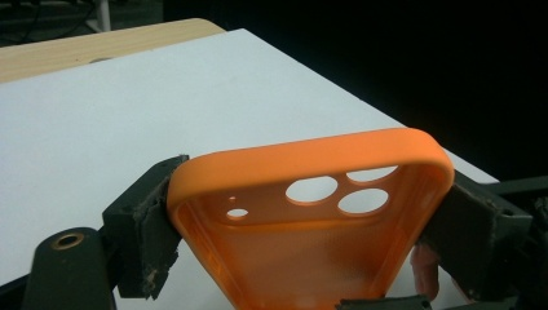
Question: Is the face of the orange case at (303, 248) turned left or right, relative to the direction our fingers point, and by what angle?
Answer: right by 4°

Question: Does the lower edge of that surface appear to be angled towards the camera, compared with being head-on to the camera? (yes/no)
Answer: no

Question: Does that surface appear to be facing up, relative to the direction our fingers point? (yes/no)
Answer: no

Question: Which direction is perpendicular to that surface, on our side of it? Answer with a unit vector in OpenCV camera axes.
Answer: [0.06, 0.62, -0.78]

